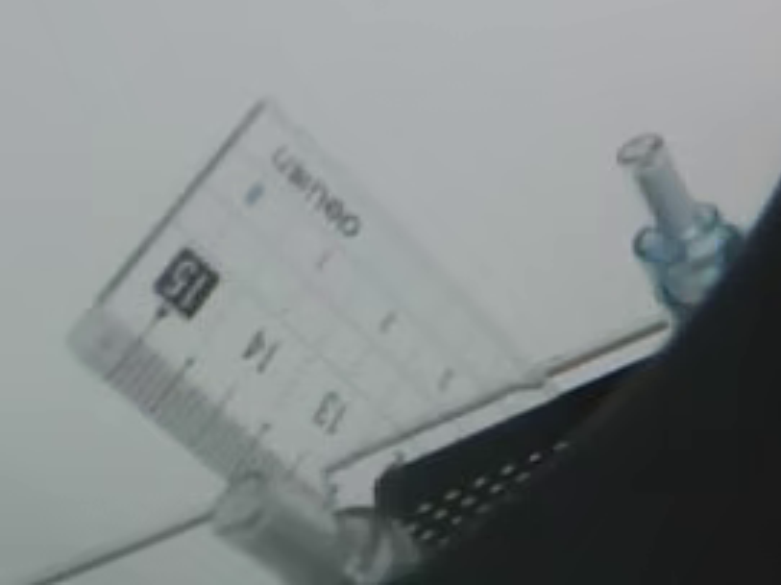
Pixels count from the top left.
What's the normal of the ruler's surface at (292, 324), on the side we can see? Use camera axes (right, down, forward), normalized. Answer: x=0.61, y=-0.03, z=-0.79
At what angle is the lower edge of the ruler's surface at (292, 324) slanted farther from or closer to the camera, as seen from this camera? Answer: closer to the camera by 1°
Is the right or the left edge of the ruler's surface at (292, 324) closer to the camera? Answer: the left edge
